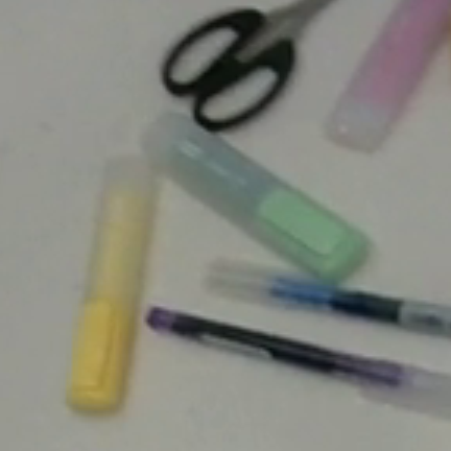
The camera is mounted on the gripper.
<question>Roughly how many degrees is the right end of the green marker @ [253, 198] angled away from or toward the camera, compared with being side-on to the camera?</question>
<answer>Toward by 37 degrees.</answer>
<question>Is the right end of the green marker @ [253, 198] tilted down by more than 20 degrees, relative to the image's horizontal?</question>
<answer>Yep.</answer>
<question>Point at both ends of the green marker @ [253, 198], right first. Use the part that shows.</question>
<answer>[358, 268] and [148, 130]</answer>
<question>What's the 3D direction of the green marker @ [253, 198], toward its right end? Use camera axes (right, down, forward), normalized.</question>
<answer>(0.66, 0.46, -0.60)</answer>
